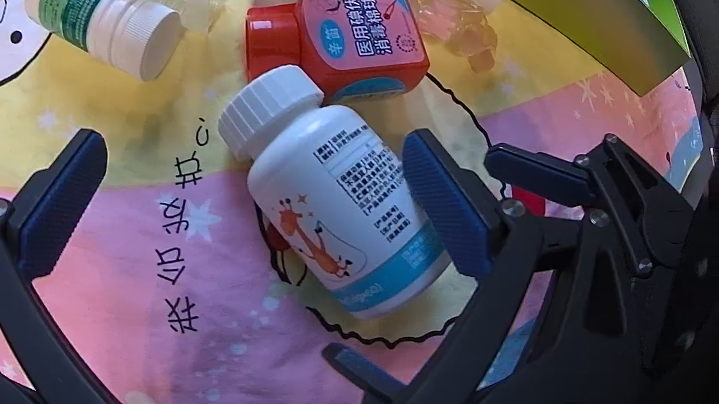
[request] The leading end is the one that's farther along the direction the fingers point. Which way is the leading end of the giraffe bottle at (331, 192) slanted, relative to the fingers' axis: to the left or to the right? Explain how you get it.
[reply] Ends: upper (252, 80); lower (410, 299)
Axis, lower to upper (right, down, forward): x=-0.59, y=-0.81, z=0.02
Fingers: x=-0.25, y=-0.67, z=0.69
Result: left
